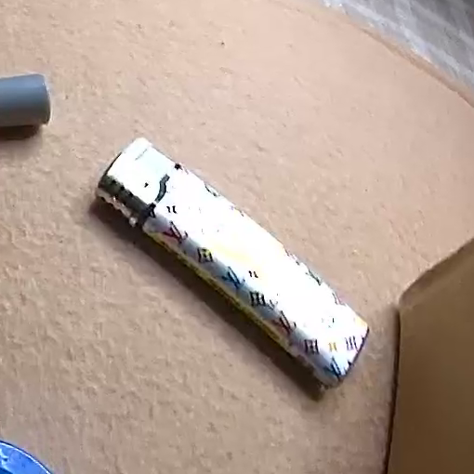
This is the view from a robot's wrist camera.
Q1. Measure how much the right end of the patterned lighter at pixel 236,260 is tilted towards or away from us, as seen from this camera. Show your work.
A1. Ends: right 351,370; left 112,160
Axis, left to right (right, down, forward): x=0.77, y=0.64, z=-0.03
Result: 0 deg

